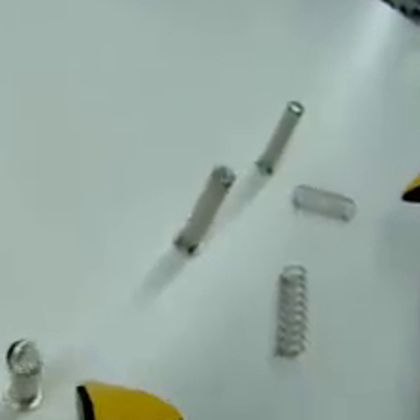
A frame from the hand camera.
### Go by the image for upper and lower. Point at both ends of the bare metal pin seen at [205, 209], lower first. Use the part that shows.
[182, 251] and [227, 167]

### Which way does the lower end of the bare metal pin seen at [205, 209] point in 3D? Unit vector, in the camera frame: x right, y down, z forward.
x=-0.36, y=0.64, z=0.67

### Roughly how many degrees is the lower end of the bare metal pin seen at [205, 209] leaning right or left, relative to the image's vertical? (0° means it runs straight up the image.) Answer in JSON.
{"direction": "left", "degrees": 28}

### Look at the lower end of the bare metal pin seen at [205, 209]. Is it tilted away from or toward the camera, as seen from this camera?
away

